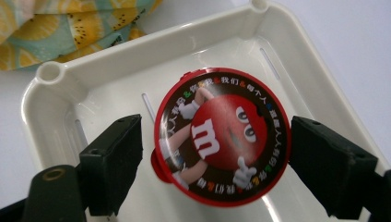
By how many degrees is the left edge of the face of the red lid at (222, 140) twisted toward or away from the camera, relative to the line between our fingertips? 5° toward.
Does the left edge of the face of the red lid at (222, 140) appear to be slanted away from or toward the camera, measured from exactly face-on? Toward.
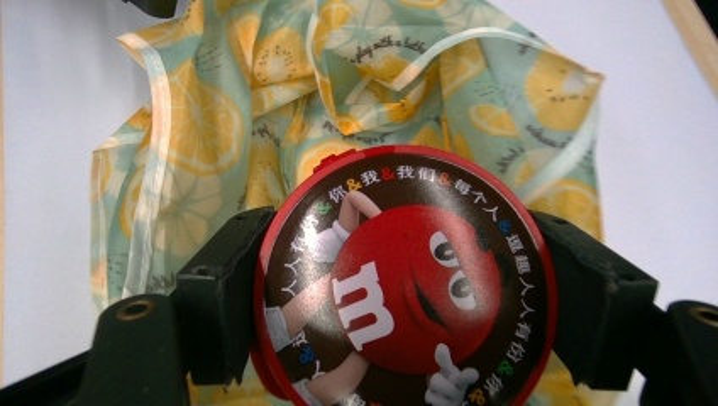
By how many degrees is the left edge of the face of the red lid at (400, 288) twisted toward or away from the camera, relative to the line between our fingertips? 1° toward.
